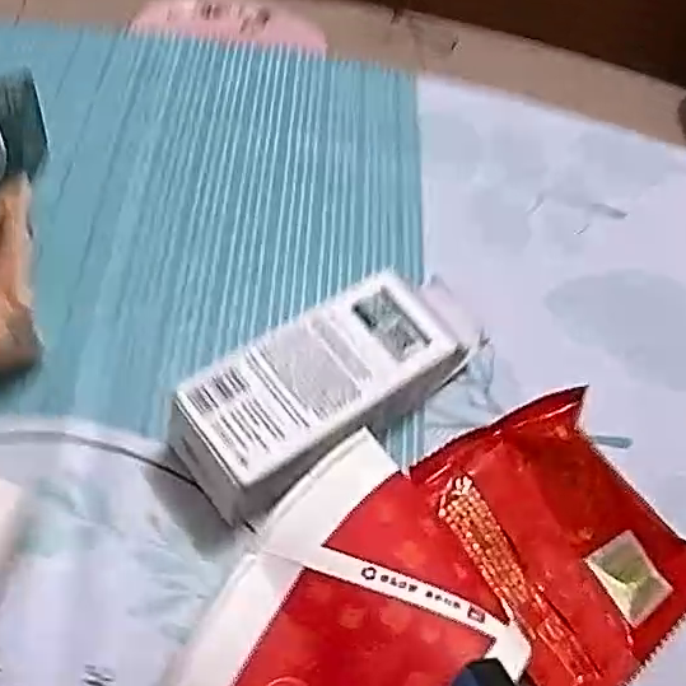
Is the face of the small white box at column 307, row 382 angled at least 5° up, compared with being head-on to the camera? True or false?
true
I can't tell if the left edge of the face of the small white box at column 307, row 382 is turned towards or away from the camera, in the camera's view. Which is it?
towards
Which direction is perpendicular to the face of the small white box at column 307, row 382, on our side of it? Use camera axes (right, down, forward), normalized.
[0.26, -0.50, -0.83]
